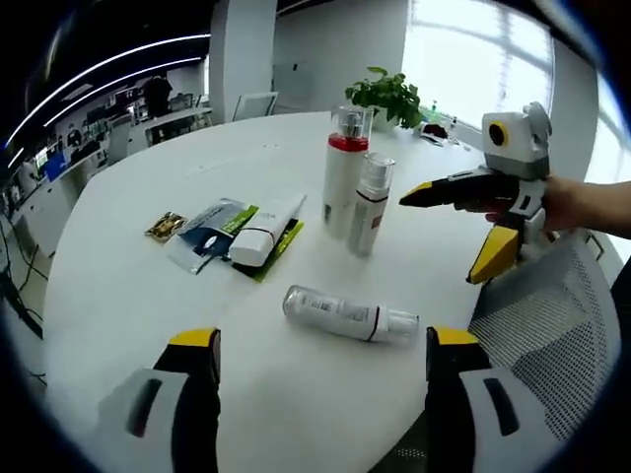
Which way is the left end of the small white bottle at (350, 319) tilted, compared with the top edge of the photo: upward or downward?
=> Up.
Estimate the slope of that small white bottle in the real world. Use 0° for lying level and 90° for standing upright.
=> 0 degrees.
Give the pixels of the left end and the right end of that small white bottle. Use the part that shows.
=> (283, 301) and (418, 331)
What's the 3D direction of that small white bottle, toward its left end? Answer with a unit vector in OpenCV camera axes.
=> x=-0.96, y=-0.22, z=0.17
